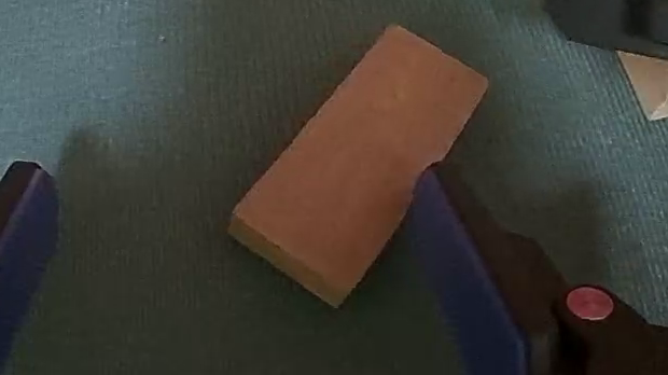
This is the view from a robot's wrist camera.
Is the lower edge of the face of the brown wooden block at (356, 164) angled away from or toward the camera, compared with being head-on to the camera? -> Toward
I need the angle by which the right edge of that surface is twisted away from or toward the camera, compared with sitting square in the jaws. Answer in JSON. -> {"direction": "away", "degrees": 3}
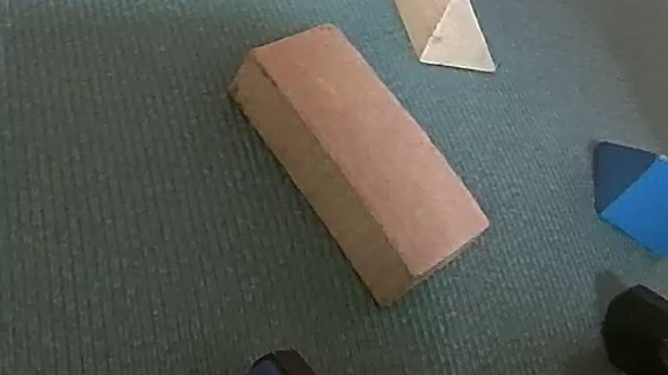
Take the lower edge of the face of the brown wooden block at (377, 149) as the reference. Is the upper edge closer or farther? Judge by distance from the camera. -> Farther
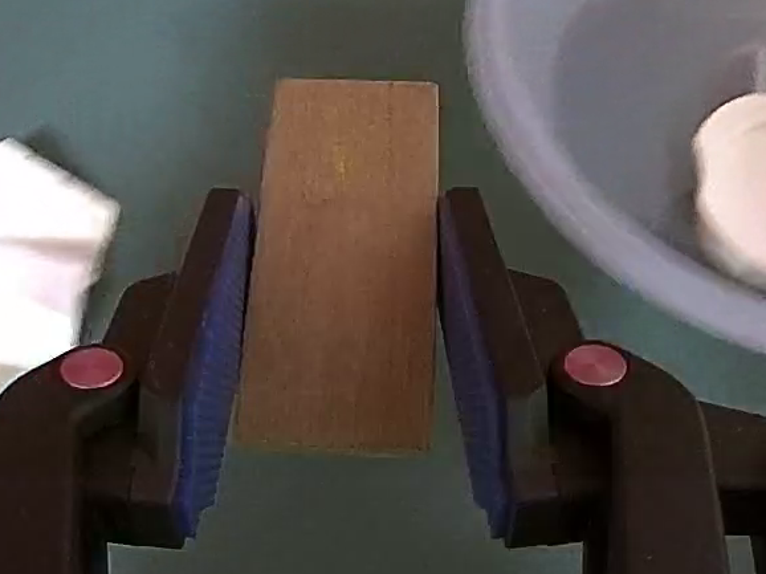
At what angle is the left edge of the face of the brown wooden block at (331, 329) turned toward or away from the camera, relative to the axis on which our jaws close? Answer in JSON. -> {"direction": "away", "degrees": 2}
